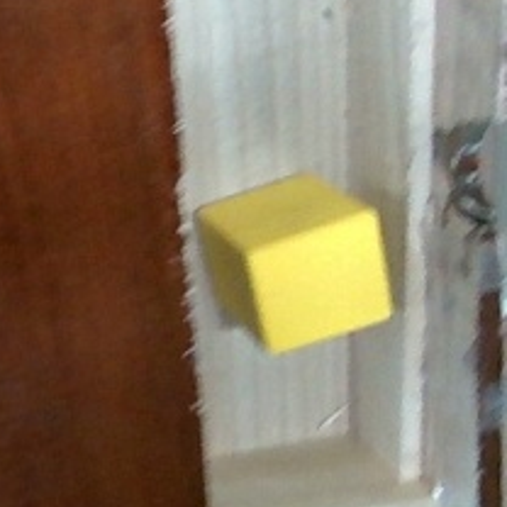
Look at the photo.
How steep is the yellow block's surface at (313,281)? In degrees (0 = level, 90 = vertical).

2 deg

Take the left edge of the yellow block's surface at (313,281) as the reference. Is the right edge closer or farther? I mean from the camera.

farther

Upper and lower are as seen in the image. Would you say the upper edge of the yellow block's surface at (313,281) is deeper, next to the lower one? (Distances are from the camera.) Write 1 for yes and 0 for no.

0

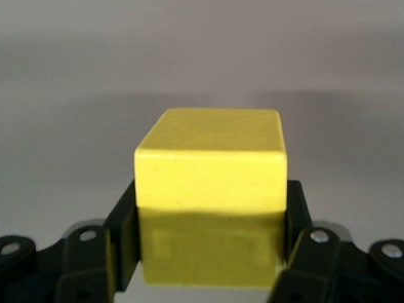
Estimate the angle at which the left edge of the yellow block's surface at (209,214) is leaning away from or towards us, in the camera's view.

away from us by 7 deg

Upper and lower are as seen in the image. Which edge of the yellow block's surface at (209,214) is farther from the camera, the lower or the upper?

the lower edge

